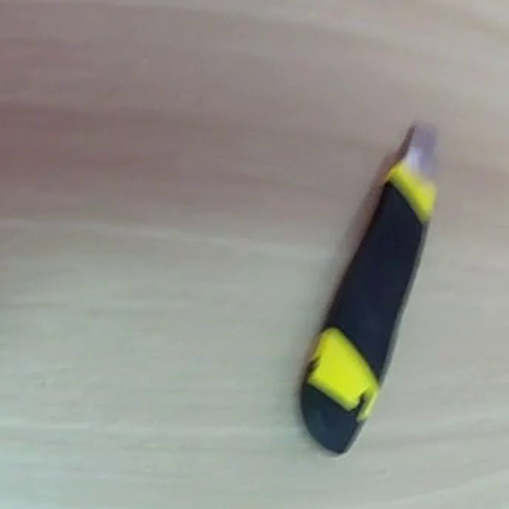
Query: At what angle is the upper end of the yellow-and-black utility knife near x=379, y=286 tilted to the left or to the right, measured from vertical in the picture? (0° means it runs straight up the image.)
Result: to the right by 19°
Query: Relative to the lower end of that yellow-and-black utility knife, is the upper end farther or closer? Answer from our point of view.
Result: farther
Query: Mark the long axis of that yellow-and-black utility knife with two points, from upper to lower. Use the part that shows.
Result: x=423, y=125 and x=313, y=441
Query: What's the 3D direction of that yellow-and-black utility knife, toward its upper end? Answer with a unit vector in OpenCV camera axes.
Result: (0.41, -0.82, 0.40)
